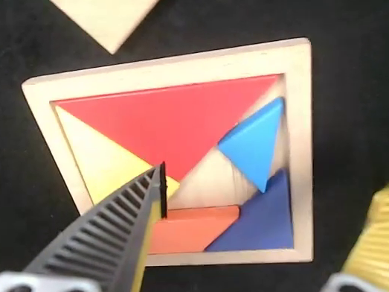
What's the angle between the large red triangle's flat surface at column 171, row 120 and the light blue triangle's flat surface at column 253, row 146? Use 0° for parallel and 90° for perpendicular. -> 1 deg.
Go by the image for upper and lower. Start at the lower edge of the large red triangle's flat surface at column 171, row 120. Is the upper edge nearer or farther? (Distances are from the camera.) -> Nearer.
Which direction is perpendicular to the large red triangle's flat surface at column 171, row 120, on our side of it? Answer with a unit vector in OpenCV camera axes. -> (-0.07, 0.54, -0.84)
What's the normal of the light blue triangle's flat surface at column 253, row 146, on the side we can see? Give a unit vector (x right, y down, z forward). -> (-0.05, 0.53, -0.85)
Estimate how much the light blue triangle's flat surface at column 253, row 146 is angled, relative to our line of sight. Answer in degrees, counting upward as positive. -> -32
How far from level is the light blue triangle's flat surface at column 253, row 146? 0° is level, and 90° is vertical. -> 1 deg.
